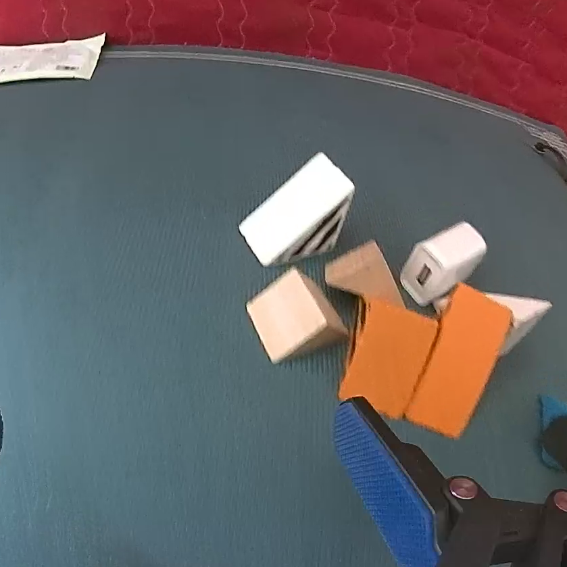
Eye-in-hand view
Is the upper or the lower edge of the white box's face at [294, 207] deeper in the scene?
The upper edge.

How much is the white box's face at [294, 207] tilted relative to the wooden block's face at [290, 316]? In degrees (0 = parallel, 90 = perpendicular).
3 degrees.

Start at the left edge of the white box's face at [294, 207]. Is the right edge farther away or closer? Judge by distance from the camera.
Closer.

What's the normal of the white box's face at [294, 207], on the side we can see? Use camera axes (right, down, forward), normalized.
[-0.49, -0.33, -0.81]

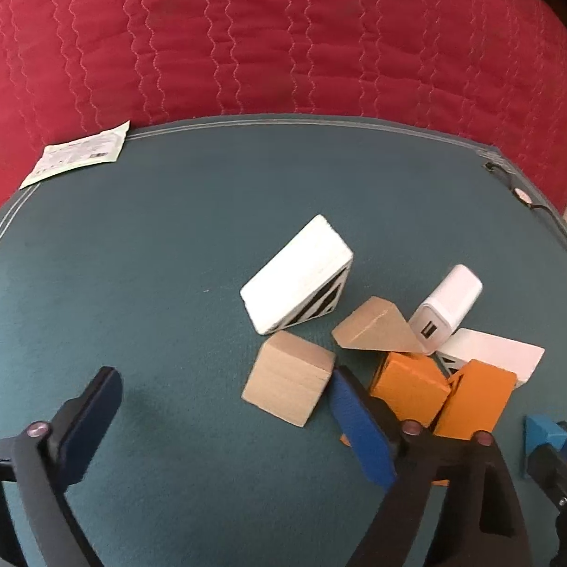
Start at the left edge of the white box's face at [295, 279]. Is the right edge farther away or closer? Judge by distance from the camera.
Closer.

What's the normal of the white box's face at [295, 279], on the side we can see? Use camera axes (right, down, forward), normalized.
[-0.59, -0.24, -0.77]

